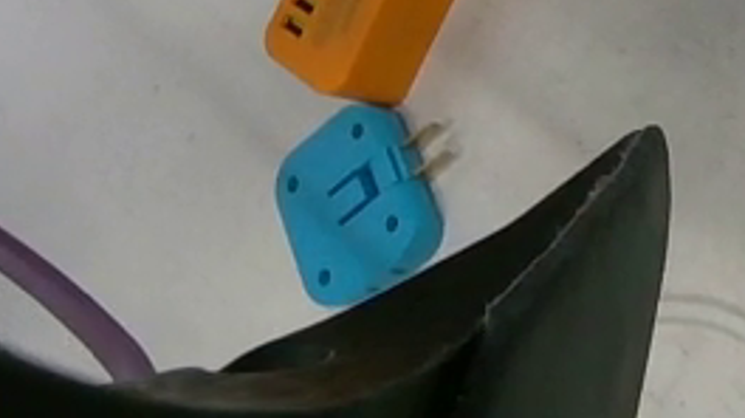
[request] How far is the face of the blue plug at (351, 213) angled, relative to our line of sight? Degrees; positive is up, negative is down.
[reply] 7
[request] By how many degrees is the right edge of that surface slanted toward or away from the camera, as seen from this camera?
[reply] 46° toward the camera
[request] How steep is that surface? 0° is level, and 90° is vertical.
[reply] 2°
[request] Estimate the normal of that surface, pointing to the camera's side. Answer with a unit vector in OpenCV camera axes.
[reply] (-0.70, -0.08, -0.71)
